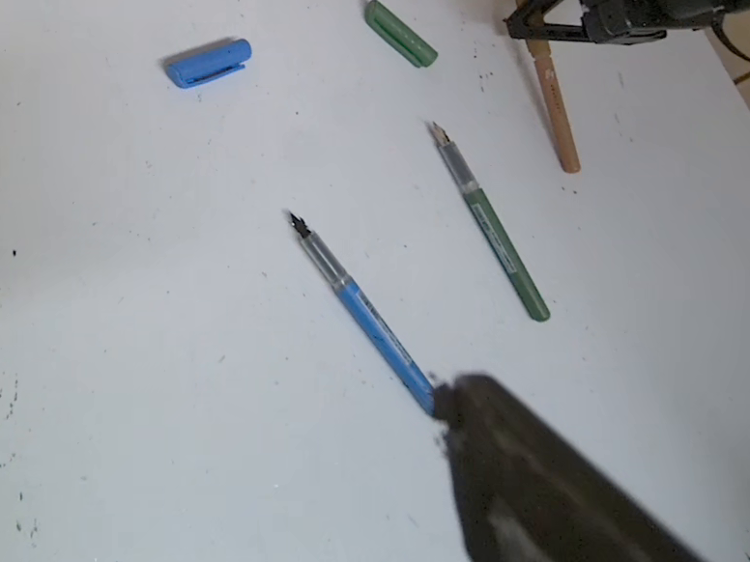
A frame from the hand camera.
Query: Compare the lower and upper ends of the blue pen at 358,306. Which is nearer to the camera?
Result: Upper
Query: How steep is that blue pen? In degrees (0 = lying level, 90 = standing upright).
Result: 2 degrees
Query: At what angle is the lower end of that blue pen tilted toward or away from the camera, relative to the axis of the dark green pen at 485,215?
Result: 10 degrees away
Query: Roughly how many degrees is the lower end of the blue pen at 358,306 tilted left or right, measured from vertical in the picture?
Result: 37 degrees right
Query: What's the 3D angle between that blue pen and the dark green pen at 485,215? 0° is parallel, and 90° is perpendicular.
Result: 17 degrees
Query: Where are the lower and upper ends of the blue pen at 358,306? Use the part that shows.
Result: 438,412 and 289,214
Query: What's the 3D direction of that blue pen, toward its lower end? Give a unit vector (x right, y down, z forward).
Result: (0.60, 0.76, 0.26)
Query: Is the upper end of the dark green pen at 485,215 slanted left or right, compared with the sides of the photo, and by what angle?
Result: 29 degrees left
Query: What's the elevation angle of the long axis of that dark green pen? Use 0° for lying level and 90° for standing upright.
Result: 1 degree
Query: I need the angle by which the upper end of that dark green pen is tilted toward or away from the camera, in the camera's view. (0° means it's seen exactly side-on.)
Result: 4 degrees toward
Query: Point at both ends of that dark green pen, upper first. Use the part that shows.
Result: 432,122 and 543,321
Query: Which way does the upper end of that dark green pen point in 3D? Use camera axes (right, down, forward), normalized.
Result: (-0.42, -0.90, -0.08)
